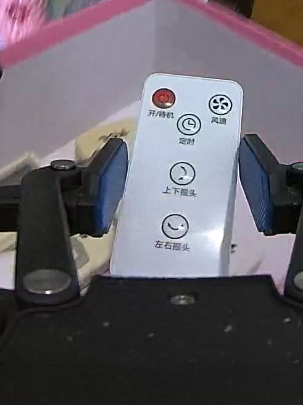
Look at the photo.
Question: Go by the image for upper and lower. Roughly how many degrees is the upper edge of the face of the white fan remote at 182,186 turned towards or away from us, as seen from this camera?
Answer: Away by 17 degrees.

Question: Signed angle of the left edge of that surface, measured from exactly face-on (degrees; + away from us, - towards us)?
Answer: 1

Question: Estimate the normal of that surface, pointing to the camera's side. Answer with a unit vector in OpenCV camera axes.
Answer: x=-0.08, y=-0.25, z=-0.96

